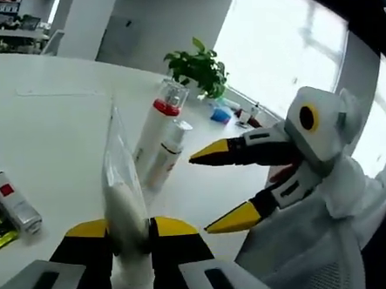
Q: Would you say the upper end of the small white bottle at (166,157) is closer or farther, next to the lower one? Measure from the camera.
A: Closer
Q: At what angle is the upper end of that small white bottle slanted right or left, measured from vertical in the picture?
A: Right by 25°
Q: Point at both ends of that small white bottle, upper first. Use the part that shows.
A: (182,120) and (148,193)
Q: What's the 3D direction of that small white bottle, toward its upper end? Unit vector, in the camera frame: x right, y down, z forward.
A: (0.42, -0.83, -0.36)
